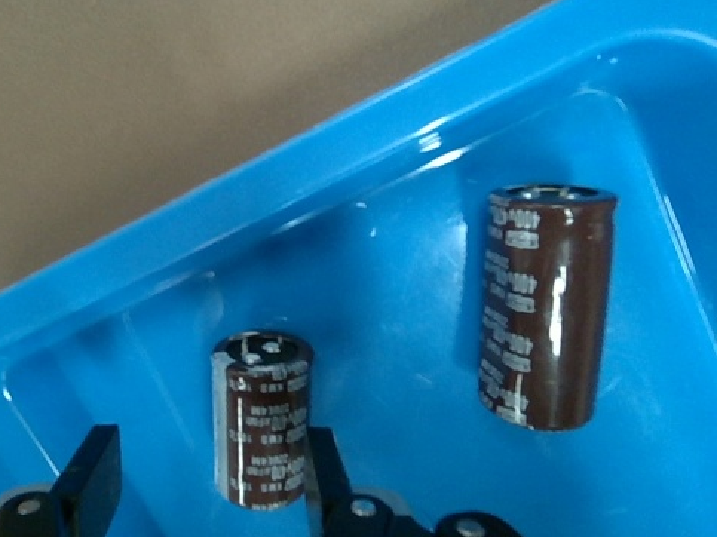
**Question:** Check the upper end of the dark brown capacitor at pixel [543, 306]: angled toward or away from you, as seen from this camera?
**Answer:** Toward me.

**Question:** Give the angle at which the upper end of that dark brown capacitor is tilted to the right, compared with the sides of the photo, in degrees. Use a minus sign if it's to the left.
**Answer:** 4

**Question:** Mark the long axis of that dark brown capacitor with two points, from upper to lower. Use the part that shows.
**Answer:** [552, 185] and [533, 428]

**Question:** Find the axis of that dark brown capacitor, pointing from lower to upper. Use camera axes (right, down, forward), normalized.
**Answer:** x=-0.02, y=-0.95, z=-0.30

